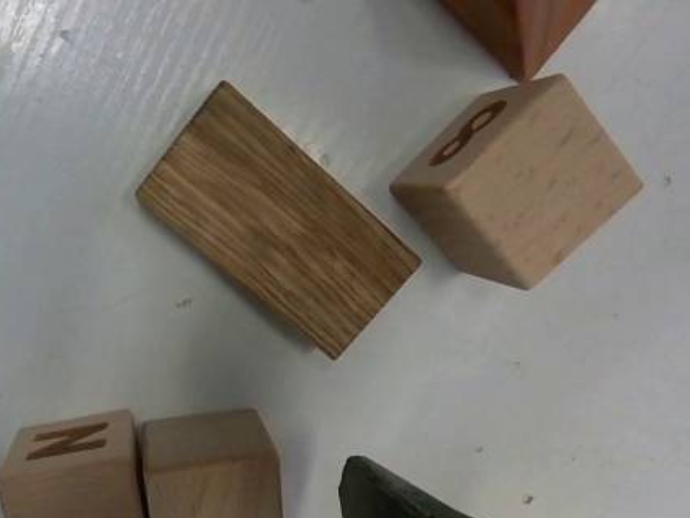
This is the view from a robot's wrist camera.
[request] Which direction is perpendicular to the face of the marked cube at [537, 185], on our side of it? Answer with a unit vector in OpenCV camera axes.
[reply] x=0.29, y=0.12, z=-0.95
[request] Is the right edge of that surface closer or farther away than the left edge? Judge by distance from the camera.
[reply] farther away
